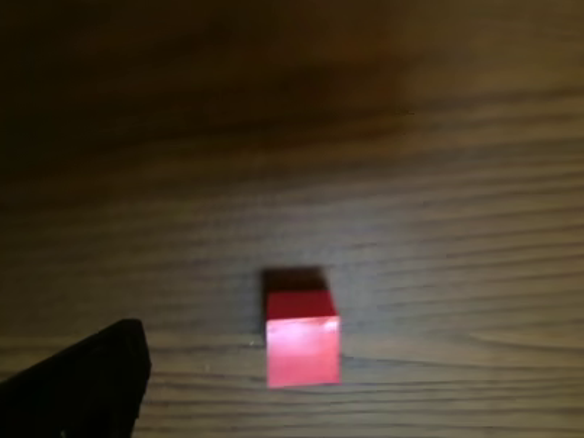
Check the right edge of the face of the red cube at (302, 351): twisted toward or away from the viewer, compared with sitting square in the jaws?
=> away
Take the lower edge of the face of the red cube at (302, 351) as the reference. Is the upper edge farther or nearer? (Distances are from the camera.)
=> nearer
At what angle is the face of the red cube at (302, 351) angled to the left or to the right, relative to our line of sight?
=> right by 3°
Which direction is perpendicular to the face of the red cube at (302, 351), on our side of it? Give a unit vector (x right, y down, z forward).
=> (0.02, 0.16, -0.99)
